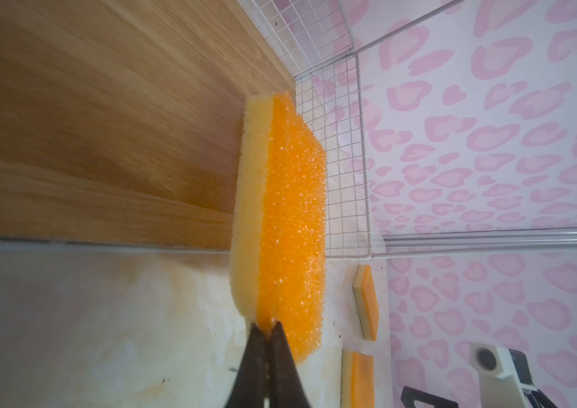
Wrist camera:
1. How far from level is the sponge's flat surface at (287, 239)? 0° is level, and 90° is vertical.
5°
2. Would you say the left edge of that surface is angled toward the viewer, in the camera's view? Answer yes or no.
yes
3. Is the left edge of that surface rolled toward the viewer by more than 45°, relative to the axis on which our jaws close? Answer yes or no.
yes
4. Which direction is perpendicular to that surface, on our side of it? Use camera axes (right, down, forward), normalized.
[0.91, -0.03, -0.42]
